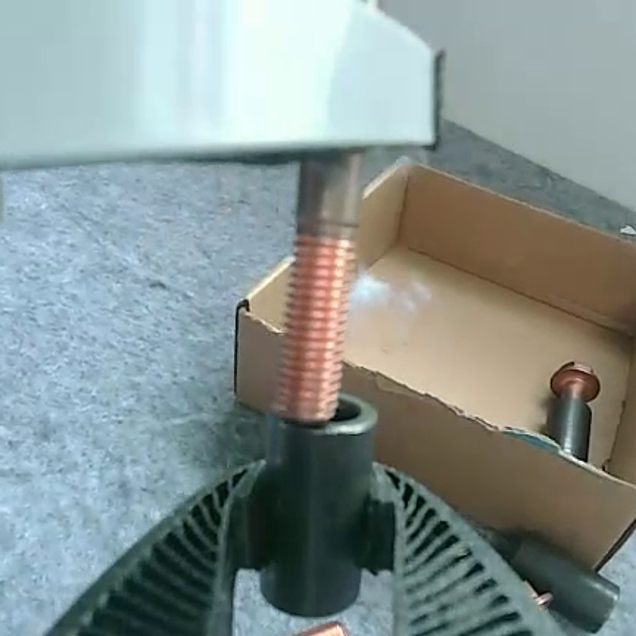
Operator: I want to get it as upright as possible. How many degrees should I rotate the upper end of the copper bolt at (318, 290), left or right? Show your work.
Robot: Ends: upper (336, 151); lower (302, 422)
Axis, lower to upper (right, down, forward): [0.12, -0.97, -0.21]
Up: [0.11, -0.76, -0.64]
Result: turn it right by 1 degree
